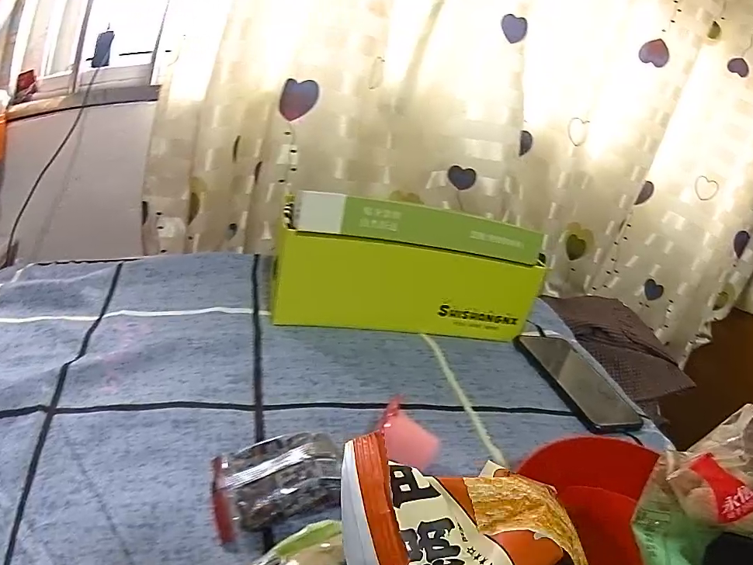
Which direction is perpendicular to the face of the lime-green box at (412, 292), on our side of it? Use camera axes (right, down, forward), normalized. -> [0.20, 0.41, -0.89]
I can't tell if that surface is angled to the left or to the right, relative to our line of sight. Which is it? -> right
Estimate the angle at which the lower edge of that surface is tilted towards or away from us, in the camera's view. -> away by 26°
